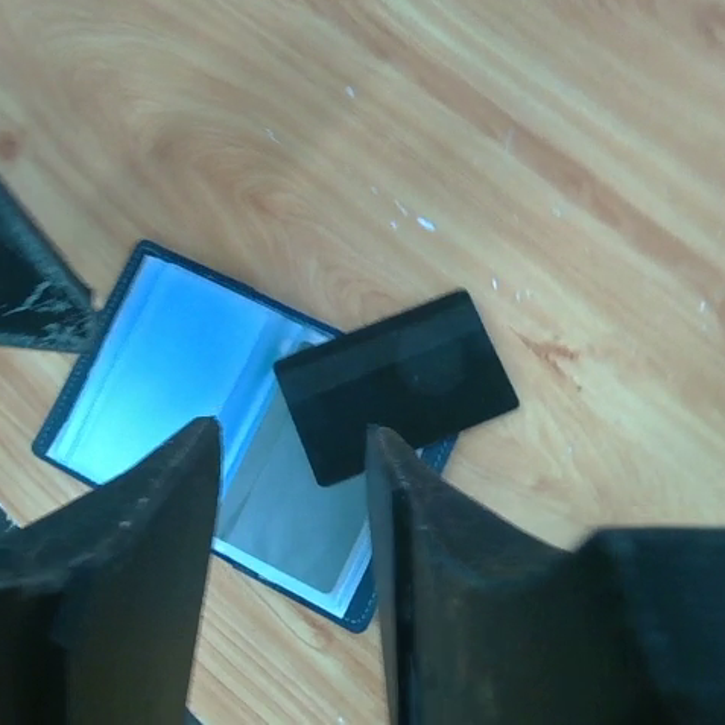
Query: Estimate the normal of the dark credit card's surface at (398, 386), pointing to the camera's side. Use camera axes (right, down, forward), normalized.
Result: x=0.04, y=-0.17, z=-0.99
